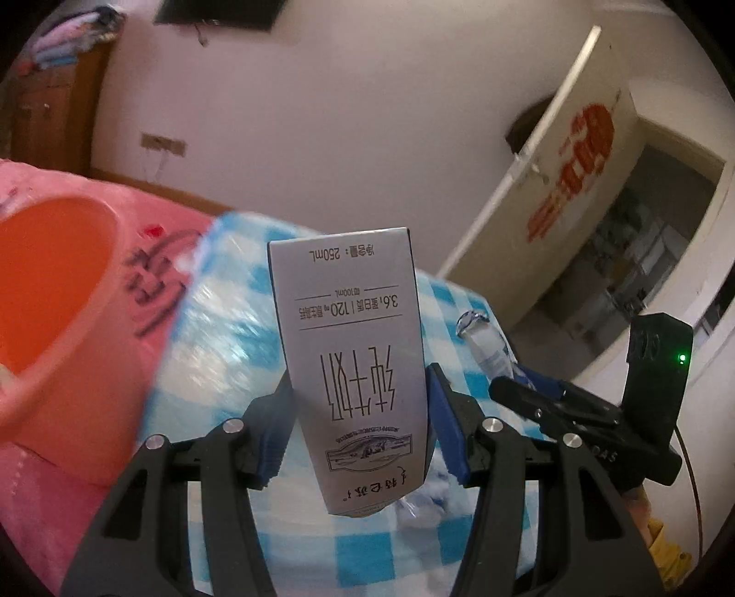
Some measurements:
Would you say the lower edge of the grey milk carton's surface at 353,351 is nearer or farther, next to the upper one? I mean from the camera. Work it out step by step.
Normal (right, down, forward): [0.18, 0.07, -0.98]
Result: farther

